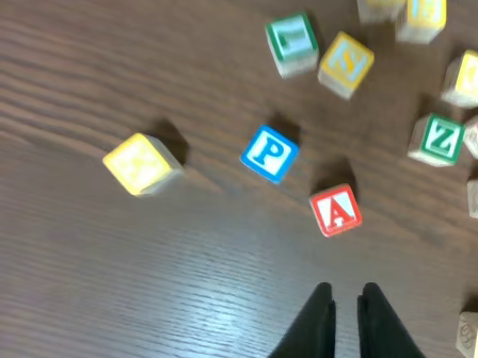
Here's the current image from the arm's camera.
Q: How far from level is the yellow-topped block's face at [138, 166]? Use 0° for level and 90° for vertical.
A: 1°
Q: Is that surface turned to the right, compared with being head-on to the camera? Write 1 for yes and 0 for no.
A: 0
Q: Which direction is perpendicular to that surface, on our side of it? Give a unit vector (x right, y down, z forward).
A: x=-0.15, y=-0.03, z=-0.99
